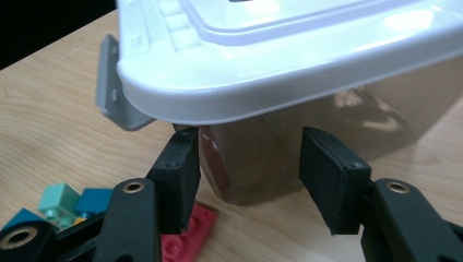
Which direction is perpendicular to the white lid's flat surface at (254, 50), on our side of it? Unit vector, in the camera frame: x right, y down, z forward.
(-0.09, -0.63, -0.77)

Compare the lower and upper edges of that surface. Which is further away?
Upper.

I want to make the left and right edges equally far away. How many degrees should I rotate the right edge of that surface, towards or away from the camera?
Turn it away from the camera by 3 degrees.

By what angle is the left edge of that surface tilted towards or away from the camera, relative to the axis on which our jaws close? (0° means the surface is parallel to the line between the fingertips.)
Away by 6 degrees.

